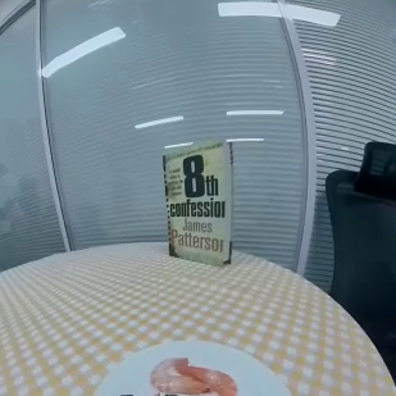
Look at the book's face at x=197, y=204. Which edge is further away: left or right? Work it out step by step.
Normal (right, down, forward): x=-0.63, y=0.01, z=-0.78
Result: left
